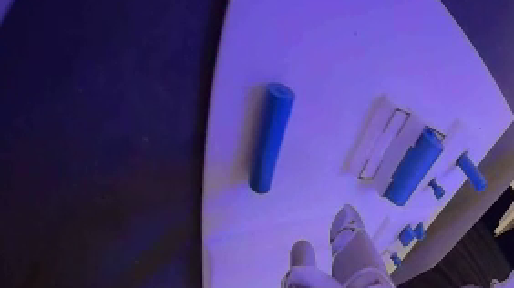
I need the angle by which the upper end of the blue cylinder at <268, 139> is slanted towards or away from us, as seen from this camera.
towards by 30 degrees
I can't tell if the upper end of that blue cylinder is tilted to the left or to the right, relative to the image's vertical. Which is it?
right
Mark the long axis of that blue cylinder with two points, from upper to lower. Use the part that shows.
<282, 85> and <257, 193>
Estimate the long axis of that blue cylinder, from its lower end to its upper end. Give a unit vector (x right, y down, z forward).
x=0.19, y=-0.84, z=-0.51
